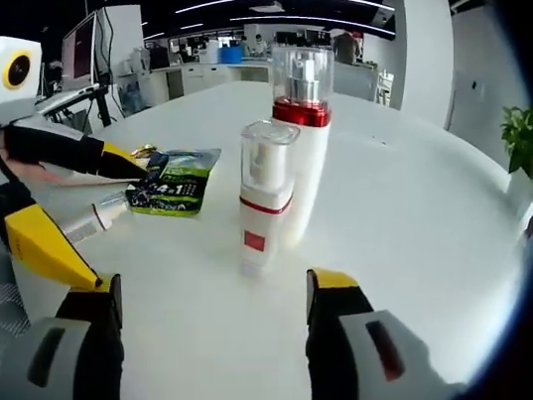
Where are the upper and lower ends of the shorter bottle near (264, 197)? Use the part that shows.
(268, 120) and (256, 274)
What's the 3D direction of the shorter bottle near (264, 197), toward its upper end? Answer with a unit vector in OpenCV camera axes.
x=0.07, y=-0.85, z=-0.53
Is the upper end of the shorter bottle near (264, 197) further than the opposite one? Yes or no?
no
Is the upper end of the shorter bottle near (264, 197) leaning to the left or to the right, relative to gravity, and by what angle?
left by 1°
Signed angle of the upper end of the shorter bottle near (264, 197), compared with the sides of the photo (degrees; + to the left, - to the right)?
-4
